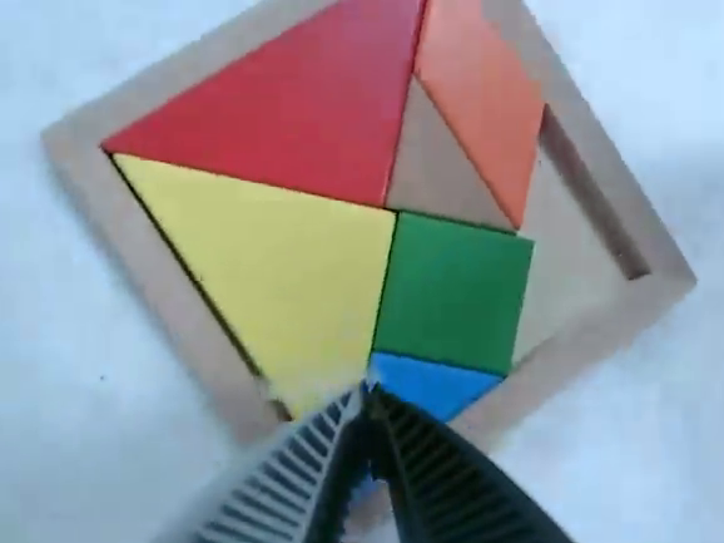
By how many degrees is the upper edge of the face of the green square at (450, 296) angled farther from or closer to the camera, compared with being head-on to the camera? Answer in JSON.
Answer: {"direction": "farther", "degrees": 1}
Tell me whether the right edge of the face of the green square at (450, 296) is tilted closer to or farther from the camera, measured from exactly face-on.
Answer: Farther.
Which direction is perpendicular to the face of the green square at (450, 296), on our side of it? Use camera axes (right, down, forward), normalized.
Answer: x=0.07, y=-0.05, z=-1.00
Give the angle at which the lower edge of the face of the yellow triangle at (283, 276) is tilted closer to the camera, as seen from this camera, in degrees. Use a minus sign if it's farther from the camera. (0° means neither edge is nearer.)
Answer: 1
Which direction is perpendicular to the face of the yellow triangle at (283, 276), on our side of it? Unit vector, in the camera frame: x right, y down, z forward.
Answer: x=0.06, y=-0.03, z=-1.00
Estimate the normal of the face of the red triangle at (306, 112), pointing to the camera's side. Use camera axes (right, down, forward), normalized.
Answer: x=0.07, y=-0.06, z=-1.00
